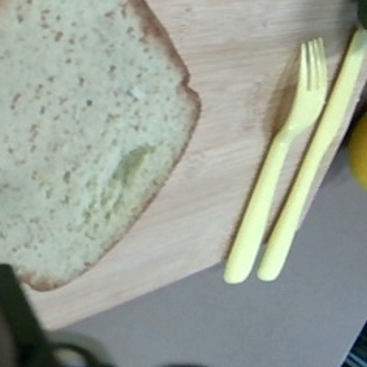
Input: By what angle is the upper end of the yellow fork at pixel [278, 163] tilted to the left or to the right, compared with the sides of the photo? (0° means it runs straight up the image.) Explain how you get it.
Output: Ends: upper [329, 40]; lower [228, 282]
Result: To the right by 23°.
